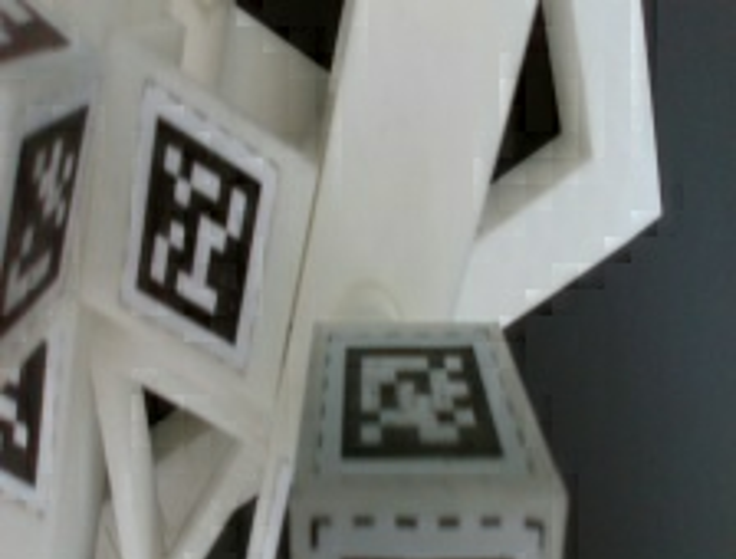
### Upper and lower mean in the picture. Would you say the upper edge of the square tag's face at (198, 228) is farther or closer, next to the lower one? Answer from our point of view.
Closer

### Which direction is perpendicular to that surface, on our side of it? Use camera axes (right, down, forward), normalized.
x=0.03, y=0.29, z=-0.96

